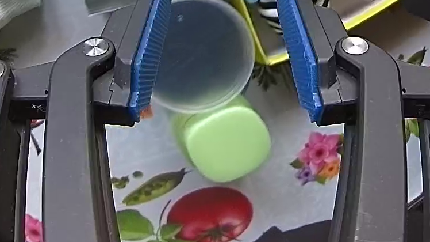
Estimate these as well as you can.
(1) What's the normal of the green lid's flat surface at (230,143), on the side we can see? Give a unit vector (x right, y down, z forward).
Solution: x=0.24, y=0.28, z=-0.93
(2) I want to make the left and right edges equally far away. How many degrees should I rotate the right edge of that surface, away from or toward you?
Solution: Turn it toward me by 17 deg.
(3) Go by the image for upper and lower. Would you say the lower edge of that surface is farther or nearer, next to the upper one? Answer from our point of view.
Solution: Farther.
